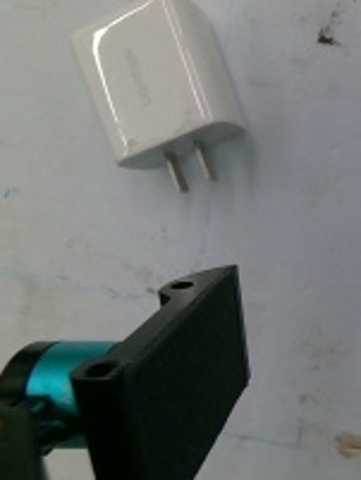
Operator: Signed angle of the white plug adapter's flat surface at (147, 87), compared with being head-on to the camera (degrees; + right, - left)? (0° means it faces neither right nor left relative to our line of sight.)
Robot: -32
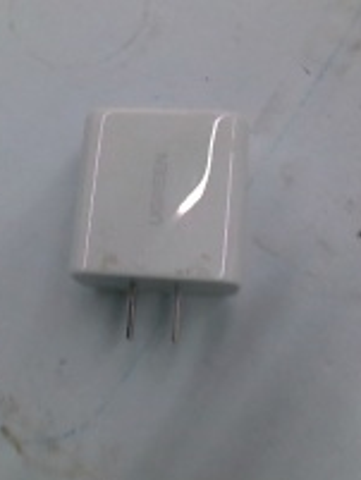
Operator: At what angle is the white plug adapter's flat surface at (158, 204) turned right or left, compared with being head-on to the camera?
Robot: Left by 3 degrees.
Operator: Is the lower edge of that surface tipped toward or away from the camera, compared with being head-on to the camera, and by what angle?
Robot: Toward the camera by 19 degrees.
